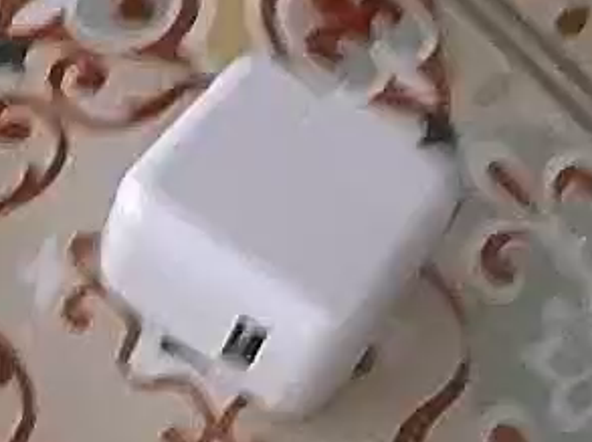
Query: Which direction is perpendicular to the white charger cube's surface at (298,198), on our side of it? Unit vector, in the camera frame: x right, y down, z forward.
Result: x=0.25, y=-0.56, z=-0.79
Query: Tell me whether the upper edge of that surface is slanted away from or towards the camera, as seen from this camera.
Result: Away
